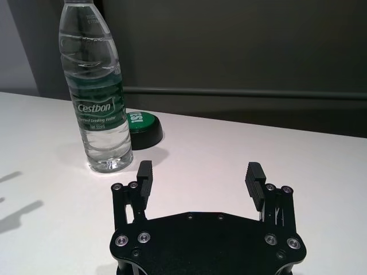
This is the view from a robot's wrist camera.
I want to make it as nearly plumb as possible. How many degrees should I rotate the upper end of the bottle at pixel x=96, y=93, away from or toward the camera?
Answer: Turn it 1 deg toward the camera.
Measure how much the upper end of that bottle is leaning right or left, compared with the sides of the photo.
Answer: 11 deg left.
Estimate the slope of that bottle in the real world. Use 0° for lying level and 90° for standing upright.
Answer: 89 deg.
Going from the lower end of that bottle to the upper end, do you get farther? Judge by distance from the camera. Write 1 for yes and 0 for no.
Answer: 0
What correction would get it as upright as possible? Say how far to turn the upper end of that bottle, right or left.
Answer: 0 deg.
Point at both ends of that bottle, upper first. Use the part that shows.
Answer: x=78, y=0 and x=111, y=171
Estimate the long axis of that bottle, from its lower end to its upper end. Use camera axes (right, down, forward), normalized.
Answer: (0.00, -0.88, -0.48)
